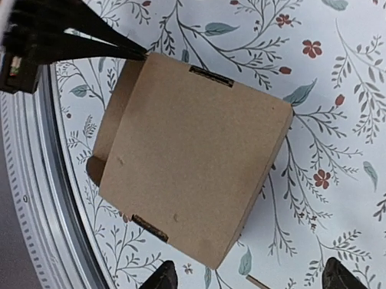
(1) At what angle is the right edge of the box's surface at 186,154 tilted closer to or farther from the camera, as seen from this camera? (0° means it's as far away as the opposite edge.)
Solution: closer by 25 deg
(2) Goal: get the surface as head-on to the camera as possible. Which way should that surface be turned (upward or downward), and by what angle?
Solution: turn it up by 3 deg
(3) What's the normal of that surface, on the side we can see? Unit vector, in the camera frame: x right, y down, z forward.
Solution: (-0.40, 0.00, -0.92)
